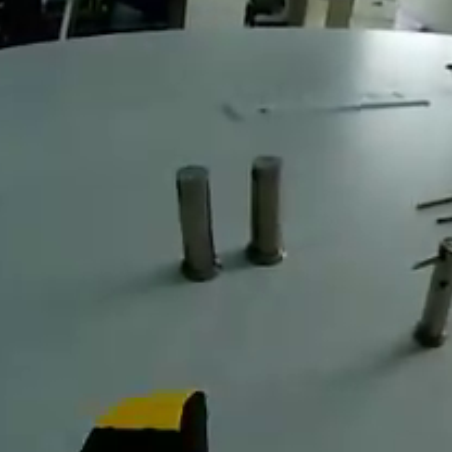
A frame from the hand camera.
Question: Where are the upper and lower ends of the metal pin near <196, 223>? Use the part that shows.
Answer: <192, 165> and <202, 281>

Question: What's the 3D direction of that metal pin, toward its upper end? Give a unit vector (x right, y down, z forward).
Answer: (-0.04, -0.85, -0.52)

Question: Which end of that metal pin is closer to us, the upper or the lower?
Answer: Upper.

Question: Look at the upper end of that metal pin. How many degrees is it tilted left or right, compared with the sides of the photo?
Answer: 5° left.

